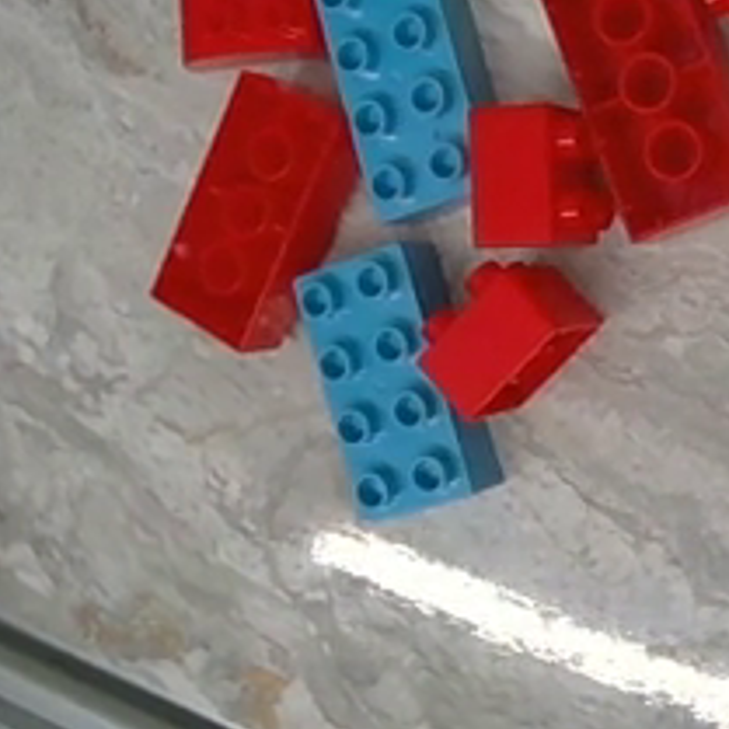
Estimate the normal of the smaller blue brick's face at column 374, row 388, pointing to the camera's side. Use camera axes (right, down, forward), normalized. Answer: (-0.47, 0.08, -0.88)
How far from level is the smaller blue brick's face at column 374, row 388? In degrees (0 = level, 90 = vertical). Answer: 1°
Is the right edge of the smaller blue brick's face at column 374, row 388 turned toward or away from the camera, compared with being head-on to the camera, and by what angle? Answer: 28° toward
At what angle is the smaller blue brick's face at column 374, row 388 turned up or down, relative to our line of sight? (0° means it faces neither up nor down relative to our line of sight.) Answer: 6° down
